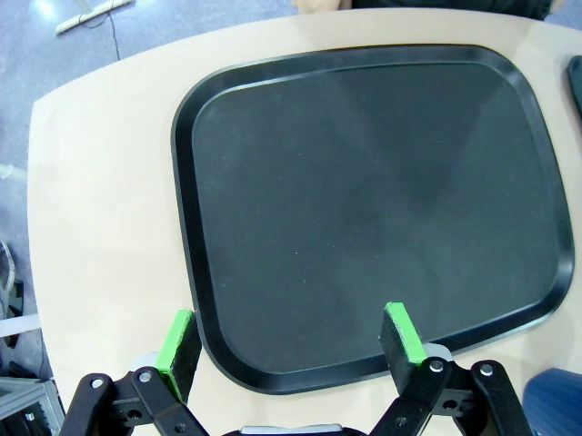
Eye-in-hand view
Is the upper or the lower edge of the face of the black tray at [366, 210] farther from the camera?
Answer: Upper.
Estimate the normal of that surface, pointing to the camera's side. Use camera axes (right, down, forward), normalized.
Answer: x=-0.02, y=-0.12, z=-0.99
